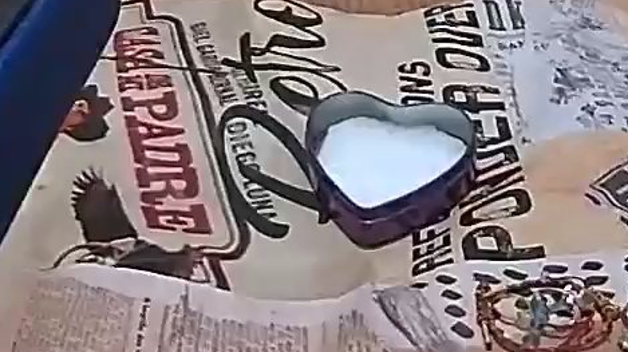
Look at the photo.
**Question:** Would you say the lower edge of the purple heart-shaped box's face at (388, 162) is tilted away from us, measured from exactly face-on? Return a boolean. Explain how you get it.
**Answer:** Normal (right, down, forward): (-0.08, -0.68, -0.73)
Result: False

